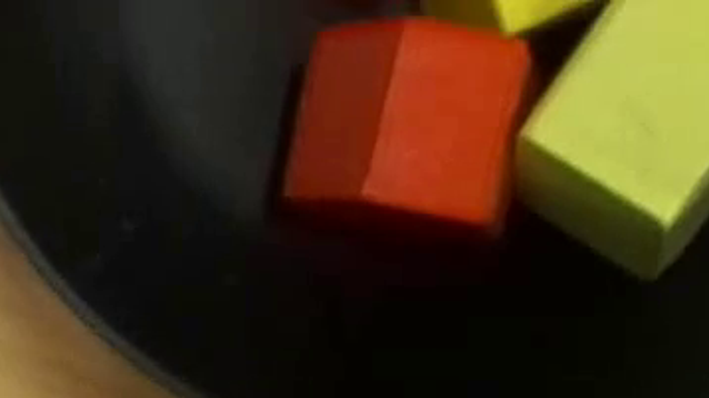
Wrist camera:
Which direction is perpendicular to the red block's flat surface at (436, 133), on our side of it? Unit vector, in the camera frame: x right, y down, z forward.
x=0.36, y=-0.11, z=-0.93
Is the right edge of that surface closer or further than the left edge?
Further
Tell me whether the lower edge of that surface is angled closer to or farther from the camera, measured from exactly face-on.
Closer
